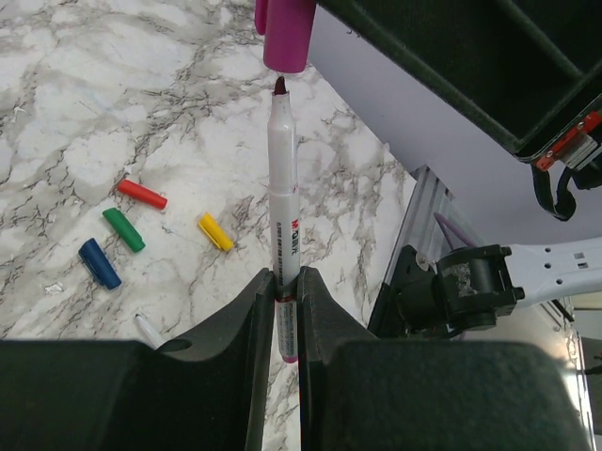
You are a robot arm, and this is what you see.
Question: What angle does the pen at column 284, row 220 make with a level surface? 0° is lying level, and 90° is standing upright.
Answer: 47°.

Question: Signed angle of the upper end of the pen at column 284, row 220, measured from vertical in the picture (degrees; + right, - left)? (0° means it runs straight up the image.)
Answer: -1

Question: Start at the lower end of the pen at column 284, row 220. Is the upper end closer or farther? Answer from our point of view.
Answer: Closer.

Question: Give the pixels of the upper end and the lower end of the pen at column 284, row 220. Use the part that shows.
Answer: column 281, row 76 and column 287, row 362

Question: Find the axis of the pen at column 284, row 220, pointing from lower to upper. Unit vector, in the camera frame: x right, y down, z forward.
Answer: x=0.01, y=-0.81, z=-0.58

